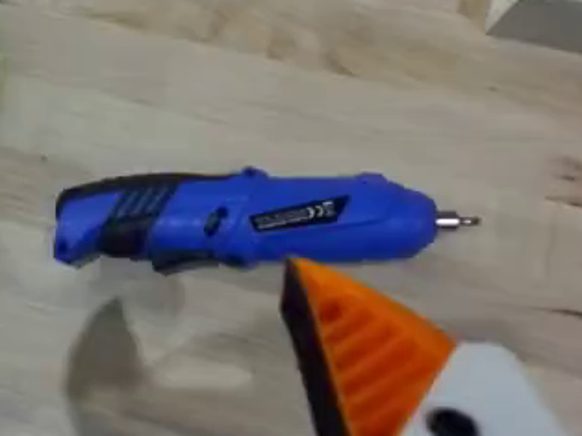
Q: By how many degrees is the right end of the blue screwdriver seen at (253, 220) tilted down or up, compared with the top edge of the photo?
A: 0 degrees
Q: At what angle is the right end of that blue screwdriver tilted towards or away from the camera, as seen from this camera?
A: 3 degrees away from the camera
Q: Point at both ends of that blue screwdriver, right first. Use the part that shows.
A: (479, 219) and (54, 221)
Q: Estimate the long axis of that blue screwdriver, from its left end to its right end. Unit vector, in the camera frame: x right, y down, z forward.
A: x=0.99, y=0.00, z=0.10
